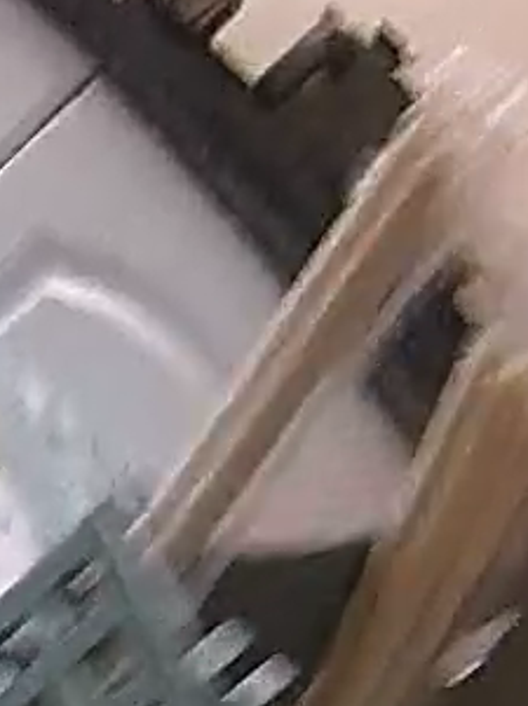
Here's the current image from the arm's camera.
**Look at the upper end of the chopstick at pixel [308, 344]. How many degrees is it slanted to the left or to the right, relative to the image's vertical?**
to the right by 35°

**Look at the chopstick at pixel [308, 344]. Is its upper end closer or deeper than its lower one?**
closer

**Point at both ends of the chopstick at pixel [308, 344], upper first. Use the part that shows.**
[453, 128] and [153, 558]

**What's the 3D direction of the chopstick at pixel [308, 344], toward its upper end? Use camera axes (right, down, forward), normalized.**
(0.58, -0.80, -0.19)

